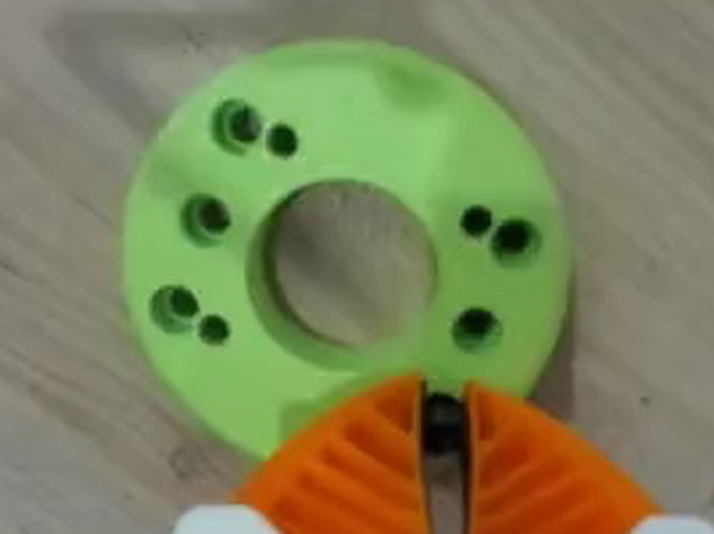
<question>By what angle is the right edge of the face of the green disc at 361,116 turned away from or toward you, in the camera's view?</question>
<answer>Toward me by 6°.</answer>
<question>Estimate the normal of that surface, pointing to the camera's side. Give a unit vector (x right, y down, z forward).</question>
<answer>x=-0.10, y=0.16, z=-0.98</answer>
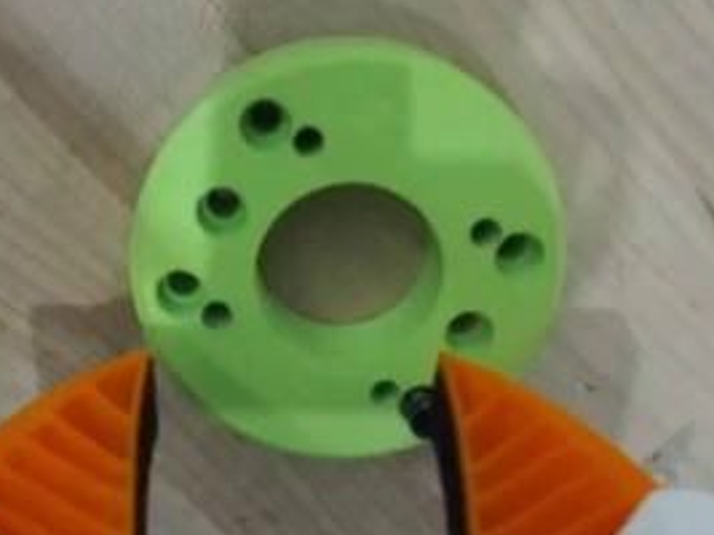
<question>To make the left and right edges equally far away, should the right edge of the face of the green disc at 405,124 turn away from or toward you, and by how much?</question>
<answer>Turn it toward me by 8°.</answer>
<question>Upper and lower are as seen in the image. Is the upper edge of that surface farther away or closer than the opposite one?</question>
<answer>Closer.</answer>
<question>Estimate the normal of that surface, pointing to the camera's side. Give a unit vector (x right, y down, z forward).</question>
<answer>x=0.10, y=0.34, z=-0.94</answer>
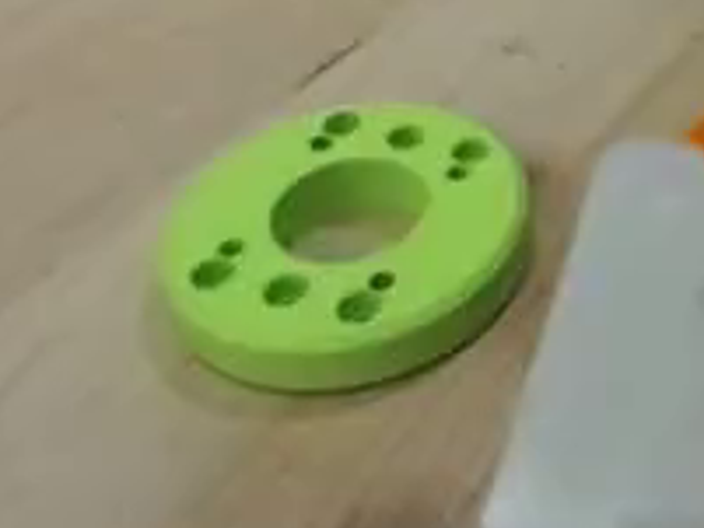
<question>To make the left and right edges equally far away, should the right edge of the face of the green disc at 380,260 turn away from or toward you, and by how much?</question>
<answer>Turn it away from me by 11°.</answer>
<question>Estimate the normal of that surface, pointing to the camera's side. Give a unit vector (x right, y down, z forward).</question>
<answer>x=-0.16, y=-0.67, z=-0.72</answer>
